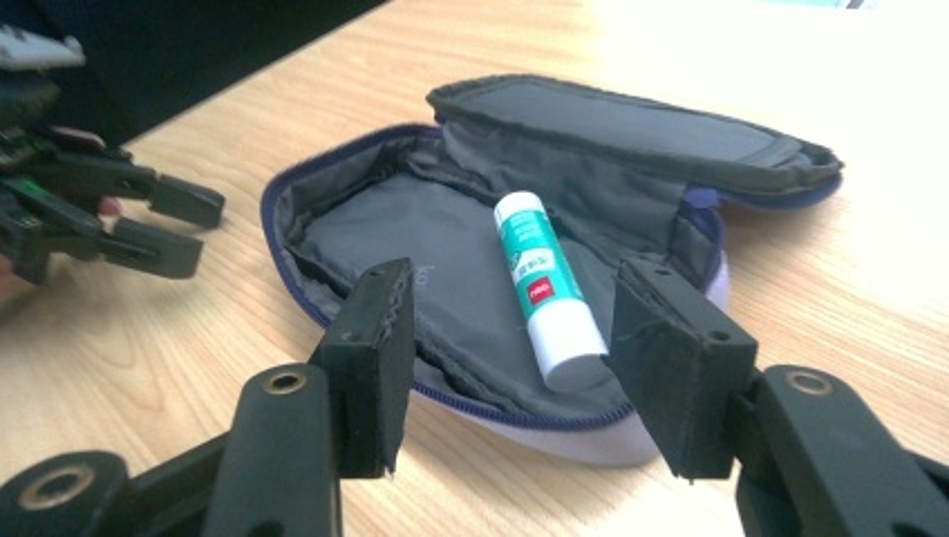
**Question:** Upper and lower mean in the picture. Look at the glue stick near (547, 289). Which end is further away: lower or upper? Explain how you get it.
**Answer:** Ends: upper (511, 193); lower (583, 388)
Axis, lower to upper (right, down, forward): [-0.17, -0.71, 0.69]
Result: The upper end.

